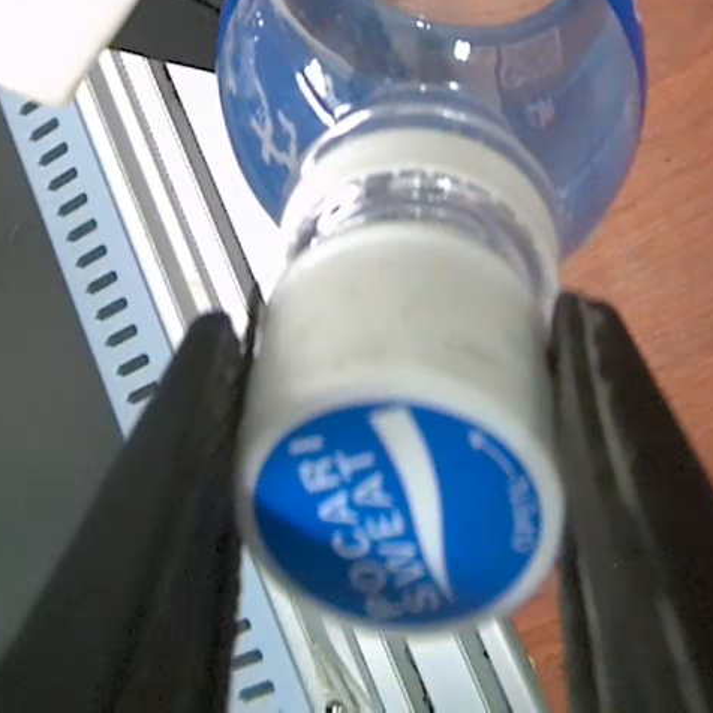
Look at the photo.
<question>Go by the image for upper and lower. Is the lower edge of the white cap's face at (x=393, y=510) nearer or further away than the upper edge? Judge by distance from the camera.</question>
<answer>further away</answer>
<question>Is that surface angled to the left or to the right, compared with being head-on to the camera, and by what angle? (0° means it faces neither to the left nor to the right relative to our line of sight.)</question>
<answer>7° left</answer>
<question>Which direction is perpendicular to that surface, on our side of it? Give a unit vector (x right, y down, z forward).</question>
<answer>[-0.11, 0.66, -0.74]</answer>
